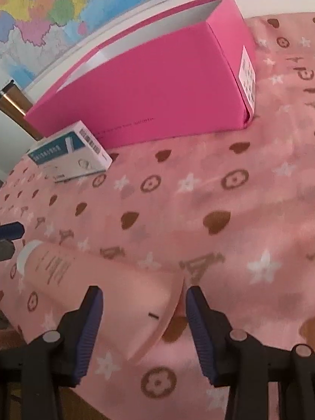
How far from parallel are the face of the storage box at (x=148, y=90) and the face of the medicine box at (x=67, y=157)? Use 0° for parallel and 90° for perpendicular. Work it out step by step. Normal (right, down, forward): x=-0.34, y=0.85, z=-0.41
Other normal: x=-0.32, y=0.78, z=-0.54
Result: 9 degrees
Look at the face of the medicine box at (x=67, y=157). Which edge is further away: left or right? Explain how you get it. Normal (right, down, forward): x=-0.32, y=0.78, z=-0.54
Result: The left edge
